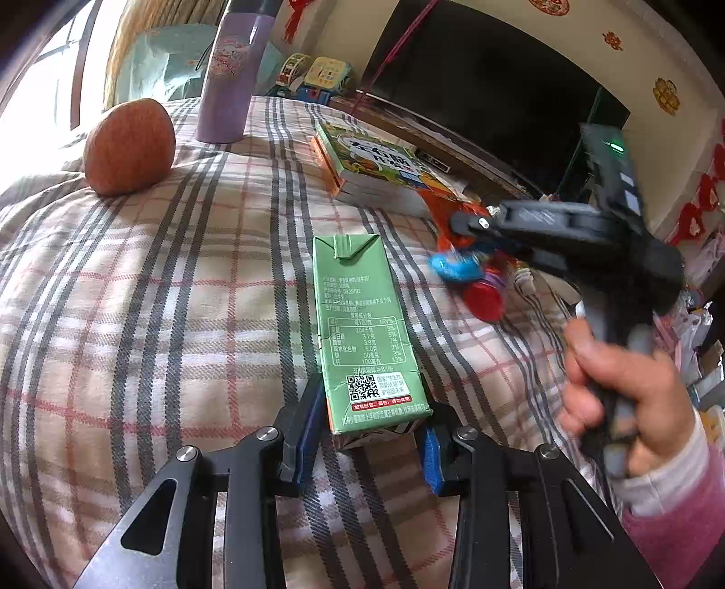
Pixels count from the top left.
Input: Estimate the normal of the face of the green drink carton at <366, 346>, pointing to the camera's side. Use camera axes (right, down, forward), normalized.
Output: x=0.08, y=-0.68, z=-0.72
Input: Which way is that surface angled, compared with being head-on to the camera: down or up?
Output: Up.
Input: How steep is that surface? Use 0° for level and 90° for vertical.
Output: 16 deg.
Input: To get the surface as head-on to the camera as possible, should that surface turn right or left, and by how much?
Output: Turn it 6 deg left.
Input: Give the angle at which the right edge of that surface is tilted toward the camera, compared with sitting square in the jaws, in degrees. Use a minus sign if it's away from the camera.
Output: -5
